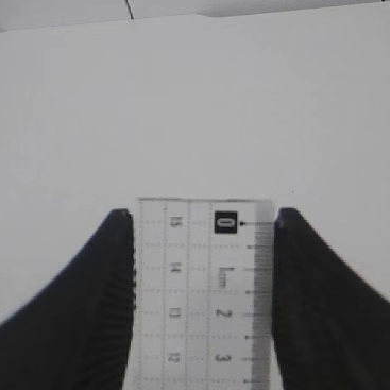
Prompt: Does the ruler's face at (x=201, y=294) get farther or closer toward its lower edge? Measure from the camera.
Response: Farther.

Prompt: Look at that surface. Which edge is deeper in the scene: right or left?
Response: Left.

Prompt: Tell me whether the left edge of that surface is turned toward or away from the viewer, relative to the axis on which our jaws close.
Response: Away.

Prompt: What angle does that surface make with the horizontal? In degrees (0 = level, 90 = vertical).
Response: 57°.

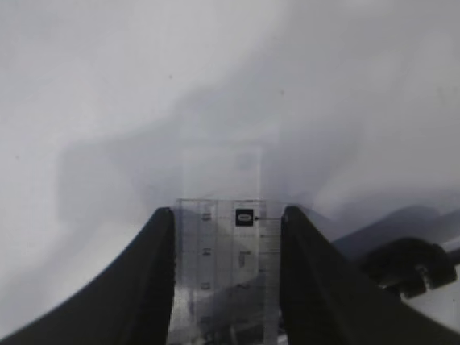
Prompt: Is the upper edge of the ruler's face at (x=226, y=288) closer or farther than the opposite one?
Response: Closer.

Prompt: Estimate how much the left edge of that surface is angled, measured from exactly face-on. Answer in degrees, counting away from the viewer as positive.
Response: 2

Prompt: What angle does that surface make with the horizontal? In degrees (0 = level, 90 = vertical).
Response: 3°.

